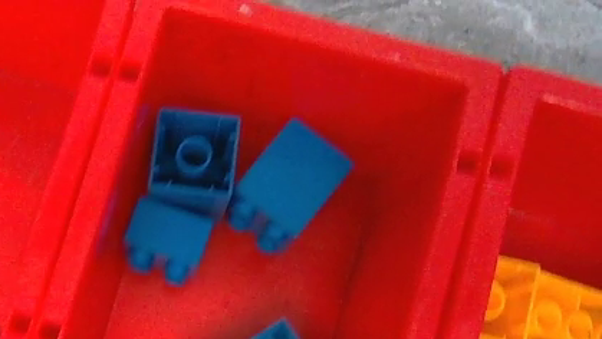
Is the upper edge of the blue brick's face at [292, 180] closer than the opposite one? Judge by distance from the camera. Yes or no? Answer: no
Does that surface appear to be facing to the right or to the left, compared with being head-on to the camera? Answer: right
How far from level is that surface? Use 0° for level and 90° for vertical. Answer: 2 degrees
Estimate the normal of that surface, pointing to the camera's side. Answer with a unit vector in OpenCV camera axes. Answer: [0.24, -0.35, -0.91]
